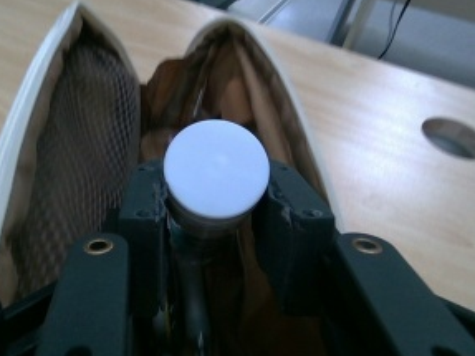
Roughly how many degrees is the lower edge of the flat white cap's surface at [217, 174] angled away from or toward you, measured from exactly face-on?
toward by 25 deg

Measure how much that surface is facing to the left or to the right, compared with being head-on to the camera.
right by 5 deg

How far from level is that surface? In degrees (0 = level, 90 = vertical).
17 deg

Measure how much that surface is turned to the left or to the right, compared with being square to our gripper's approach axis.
left by 2 deg

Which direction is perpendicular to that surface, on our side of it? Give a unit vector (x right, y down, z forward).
(0.12, -0.41, -0.90)

